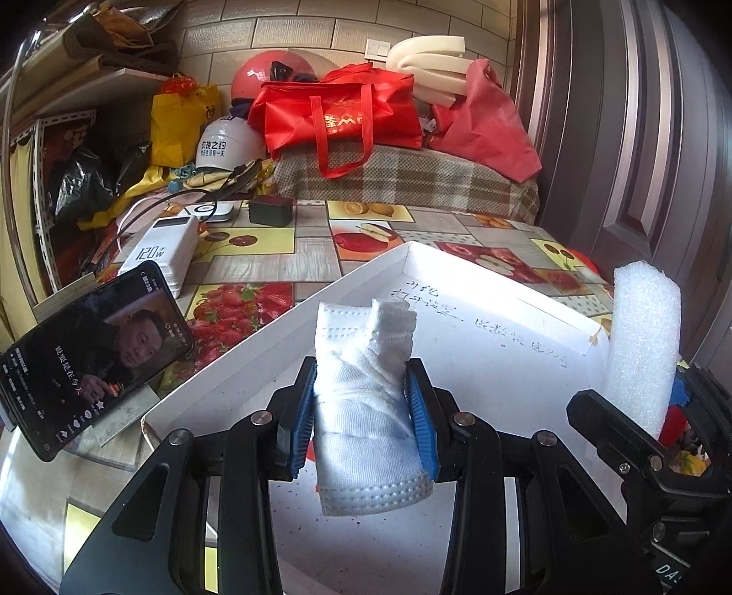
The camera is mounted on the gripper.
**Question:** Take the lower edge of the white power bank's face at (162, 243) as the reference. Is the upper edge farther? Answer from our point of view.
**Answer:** yes

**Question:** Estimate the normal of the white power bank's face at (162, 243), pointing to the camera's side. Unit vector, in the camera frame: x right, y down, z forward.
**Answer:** [0.15, -0.82, -0.56]

